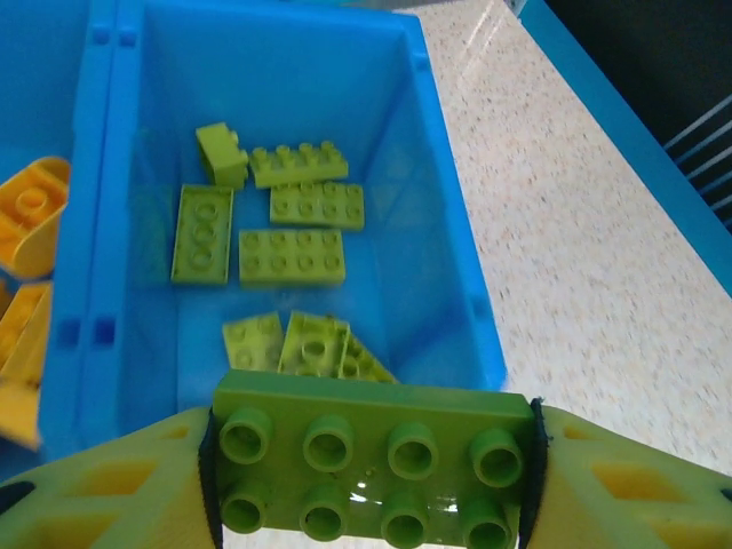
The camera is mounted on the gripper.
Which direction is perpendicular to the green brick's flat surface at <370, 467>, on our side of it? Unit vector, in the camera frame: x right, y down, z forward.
[-0.04, 0.24, -0.97]

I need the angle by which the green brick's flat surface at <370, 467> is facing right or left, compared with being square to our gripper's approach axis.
1 deg left.

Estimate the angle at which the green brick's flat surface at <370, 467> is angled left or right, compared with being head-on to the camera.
2 deg left.

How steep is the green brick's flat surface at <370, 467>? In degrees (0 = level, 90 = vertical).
41 deg.

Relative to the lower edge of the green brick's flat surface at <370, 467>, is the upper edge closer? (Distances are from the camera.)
Yes.

